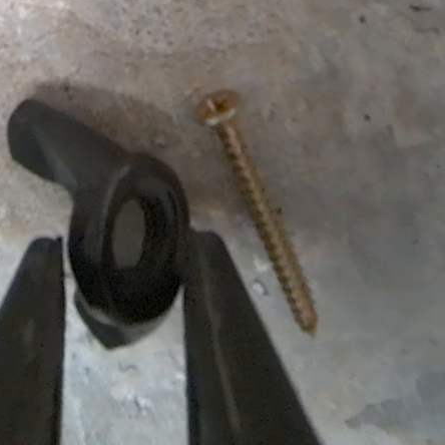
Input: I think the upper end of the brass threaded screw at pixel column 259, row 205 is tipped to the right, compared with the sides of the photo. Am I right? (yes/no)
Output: No
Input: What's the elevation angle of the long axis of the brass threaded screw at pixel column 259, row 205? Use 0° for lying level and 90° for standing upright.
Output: 1°
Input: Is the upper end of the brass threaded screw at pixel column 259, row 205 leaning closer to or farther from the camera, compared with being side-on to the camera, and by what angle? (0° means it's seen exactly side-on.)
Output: Closer by 34°
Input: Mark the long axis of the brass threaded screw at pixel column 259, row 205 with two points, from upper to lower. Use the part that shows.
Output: column 211, row 93 and column 315, row 333
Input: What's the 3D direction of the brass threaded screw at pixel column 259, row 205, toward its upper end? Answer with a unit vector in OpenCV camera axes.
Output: x=-0.38, y=-0.75, z=-0.55
